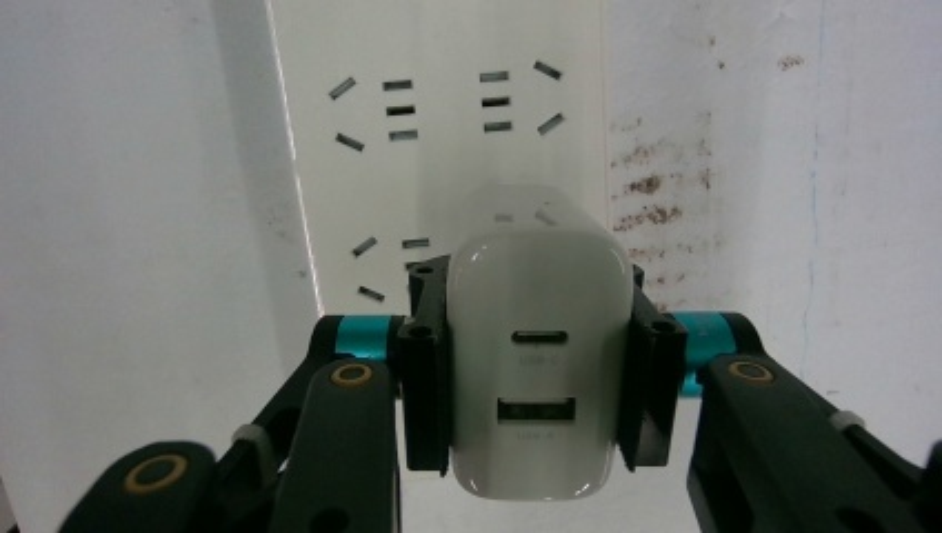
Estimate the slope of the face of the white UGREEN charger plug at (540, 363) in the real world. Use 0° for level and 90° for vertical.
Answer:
3°
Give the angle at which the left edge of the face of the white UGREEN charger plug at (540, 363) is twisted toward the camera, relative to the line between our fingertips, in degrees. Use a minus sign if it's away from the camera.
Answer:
0
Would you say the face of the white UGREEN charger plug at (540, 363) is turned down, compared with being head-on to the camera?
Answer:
yes
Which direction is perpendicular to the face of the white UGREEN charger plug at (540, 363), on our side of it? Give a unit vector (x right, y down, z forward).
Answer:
(0.01, 0.27, -0.96)
